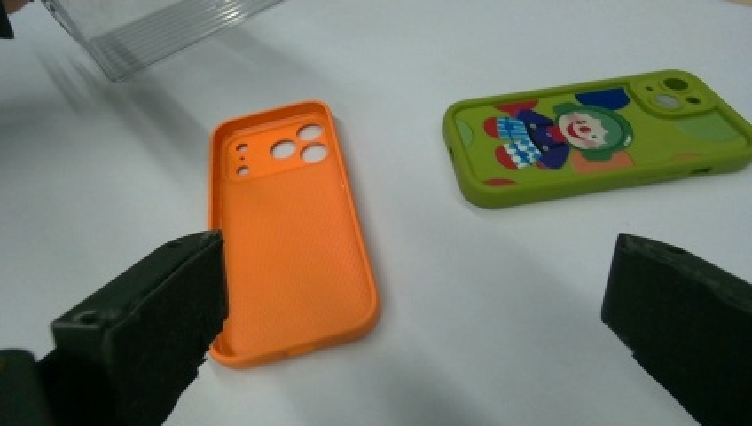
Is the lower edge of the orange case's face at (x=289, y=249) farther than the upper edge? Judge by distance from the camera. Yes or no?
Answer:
No
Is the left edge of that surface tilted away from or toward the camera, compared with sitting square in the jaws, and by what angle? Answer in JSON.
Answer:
{"direction": "away", "degrees": 7}
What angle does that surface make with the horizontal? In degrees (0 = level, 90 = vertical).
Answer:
1°
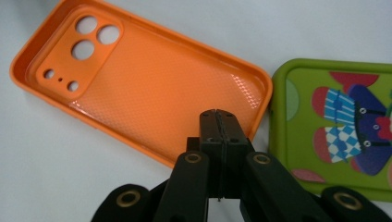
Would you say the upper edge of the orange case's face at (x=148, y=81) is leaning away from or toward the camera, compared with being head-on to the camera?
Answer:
Away
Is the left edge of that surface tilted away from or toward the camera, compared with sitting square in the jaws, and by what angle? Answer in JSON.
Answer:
{"direction": "away", "degrees": 4}
